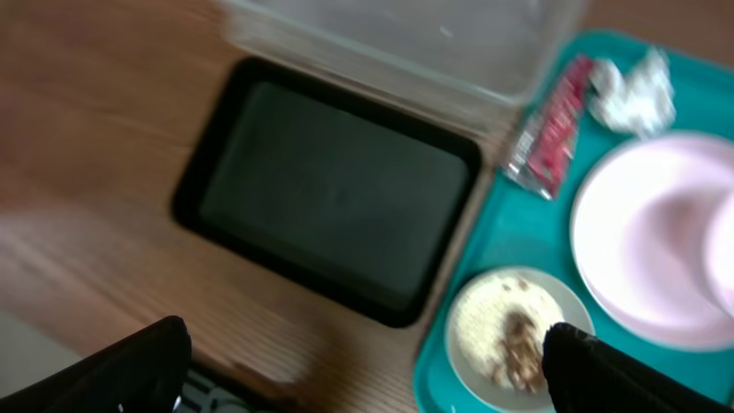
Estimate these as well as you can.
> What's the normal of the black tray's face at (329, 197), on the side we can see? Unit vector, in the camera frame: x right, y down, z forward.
(-0.13, -0.08, -0.99)
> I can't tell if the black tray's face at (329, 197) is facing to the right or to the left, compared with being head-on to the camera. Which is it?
Left.
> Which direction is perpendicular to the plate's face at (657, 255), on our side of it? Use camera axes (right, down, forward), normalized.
(-0.13, -0.10, -0.99)
